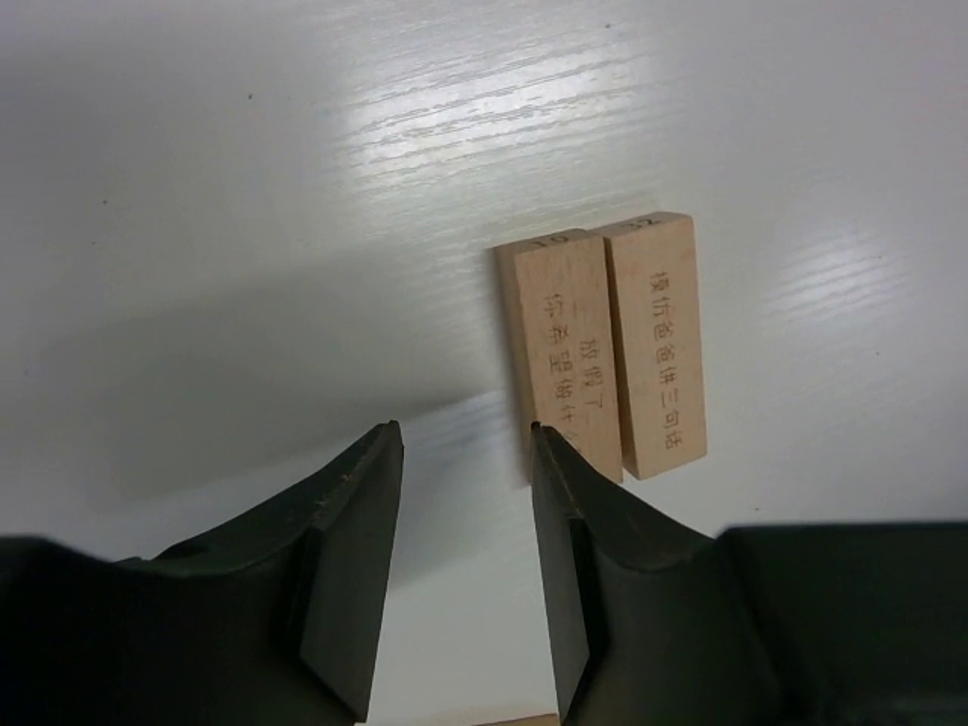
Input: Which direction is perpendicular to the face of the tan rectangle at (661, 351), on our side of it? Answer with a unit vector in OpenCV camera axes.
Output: [0.29, 0.32, -0.90]
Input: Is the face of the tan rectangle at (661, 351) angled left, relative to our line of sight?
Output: No
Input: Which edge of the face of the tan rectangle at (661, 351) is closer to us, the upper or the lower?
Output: Upper
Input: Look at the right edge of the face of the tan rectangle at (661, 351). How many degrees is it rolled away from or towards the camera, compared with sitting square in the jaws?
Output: Away by 17 degrees
